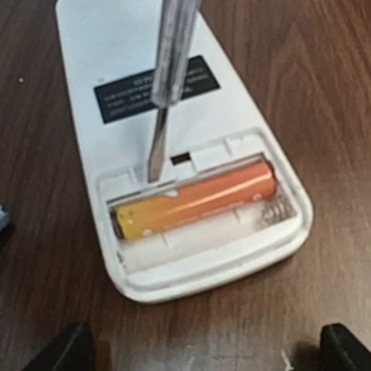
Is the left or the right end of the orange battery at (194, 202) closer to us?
Left.
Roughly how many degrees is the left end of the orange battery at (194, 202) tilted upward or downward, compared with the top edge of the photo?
Down by 19 deg.
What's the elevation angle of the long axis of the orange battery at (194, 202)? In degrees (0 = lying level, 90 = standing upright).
2 deg.
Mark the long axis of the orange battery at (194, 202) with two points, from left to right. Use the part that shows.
(114, 228) and (273, 173)
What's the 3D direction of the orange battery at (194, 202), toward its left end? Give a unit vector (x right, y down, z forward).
[-0.94, 0.32, -0.15]
